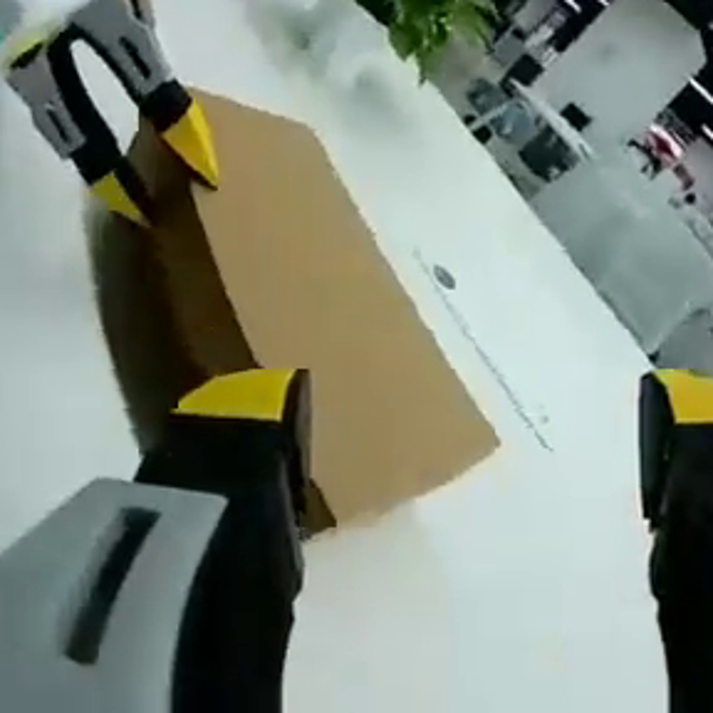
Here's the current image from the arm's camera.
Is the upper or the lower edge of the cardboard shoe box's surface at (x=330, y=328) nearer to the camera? Lower.
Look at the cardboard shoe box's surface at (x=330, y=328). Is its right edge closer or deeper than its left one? Deeper.
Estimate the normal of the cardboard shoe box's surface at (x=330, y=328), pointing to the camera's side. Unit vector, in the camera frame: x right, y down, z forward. [0.64, -0.49, -0.59]
